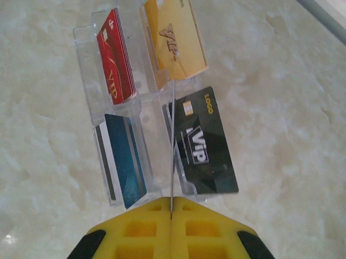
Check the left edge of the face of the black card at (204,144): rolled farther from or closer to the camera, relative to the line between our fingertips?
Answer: Farther.
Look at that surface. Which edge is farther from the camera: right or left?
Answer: Left.
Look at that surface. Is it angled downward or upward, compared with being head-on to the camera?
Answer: Down.
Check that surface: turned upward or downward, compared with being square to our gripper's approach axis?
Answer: Up.
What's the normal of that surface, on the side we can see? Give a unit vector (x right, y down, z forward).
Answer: (-0.61, 0.08, -0.79)
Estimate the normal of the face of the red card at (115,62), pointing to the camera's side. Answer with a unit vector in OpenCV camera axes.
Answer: (-0.76, 0.14, -0.63)
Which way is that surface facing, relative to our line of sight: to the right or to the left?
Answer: Left.
